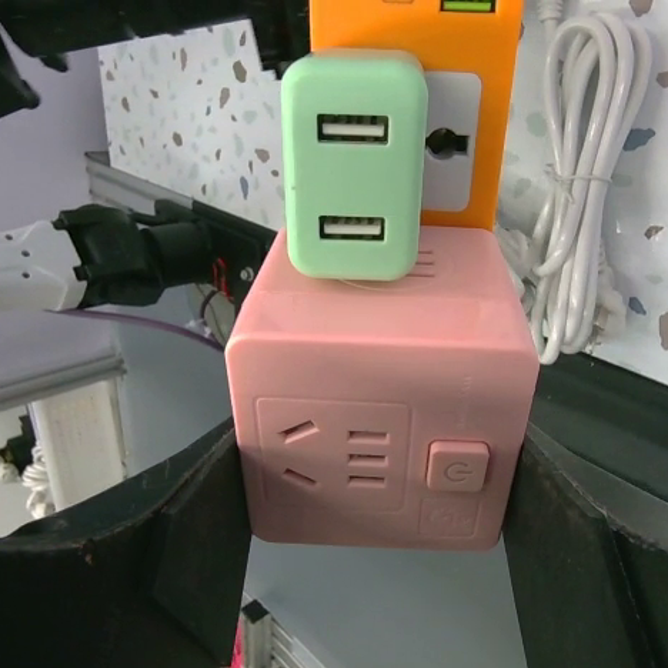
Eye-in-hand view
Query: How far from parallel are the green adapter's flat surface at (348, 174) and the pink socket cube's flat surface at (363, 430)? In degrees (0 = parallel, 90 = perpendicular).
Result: 4 degrees.
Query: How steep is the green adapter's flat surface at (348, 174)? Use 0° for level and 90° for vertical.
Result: 45 degrees.
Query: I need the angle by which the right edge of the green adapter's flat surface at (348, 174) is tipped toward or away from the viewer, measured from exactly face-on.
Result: 2 degrees toward the viewer.
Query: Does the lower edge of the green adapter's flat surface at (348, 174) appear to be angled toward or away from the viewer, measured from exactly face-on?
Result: Away from the viewer.
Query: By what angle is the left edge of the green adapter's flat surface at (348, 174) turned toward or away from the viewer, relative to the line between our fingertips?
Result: 1 degree toward the viewer.
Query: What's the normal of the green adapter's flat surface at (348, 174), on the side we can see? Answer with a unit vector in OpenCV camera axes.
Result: [-0.05, 0.49, -0.87]
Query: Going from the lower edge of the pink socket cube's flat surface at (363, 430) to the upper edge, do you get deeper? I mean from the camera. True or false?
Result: False.
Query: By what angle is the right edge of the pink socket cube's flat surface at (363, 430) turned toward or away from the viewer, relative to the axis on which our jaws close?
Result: 2 degrees toward the viewer.
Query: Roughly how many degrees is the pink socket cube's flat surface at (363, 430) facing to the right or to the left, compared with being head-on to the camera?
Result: 5 degrees to the left.
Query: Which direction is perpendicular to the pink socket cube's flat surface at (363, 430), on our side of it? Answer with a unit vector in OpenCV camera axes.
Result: [-0.12, 0.49, -0.86]
